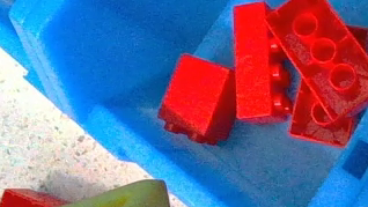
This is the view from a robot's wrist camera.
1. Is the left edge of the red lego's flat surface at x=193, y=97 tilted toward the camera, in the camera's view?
No
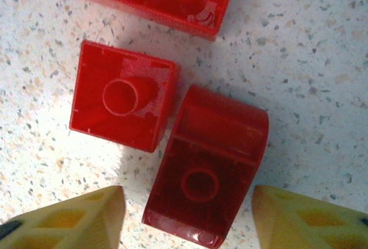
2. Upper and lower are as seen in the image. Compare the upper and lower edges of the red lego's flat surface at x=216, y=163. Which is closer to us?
Upper
